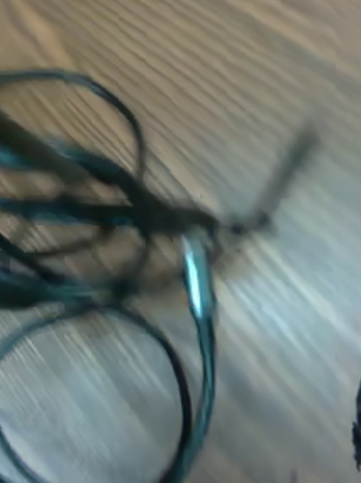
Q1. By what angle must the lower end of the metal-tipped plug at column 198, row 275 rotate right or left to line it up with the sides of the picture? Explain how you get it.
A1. Ends: lower column 204, row 320; upper column 192, row 231
Result: turn it 7 degrees left

